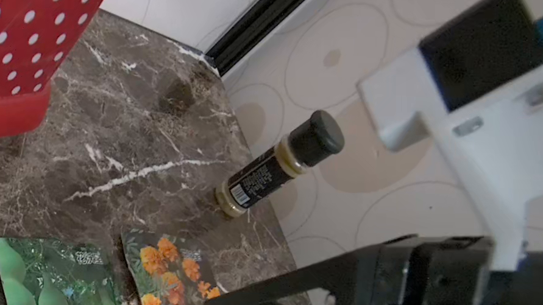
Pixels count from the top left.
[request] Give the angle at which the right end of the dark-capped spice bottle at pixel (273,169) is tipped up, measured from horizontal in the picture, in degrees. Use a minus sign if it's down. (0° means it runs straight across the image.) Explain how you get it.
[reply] Ends: right (337,124); left (219,206)
Result: 35
